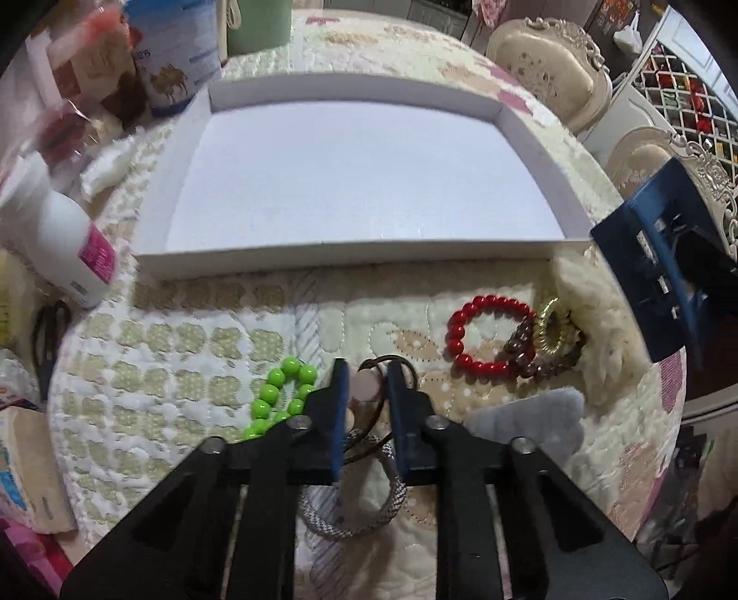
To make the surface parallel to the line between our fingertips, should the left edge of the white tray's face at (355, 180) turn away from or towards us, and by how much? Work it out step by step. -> Normal (right, down, forward): x=0.16, y=-0.38, z=-0.91
Line between the fingertips: x=1.00, y=0.01, z=0.03
Result: turn it 8° away from us
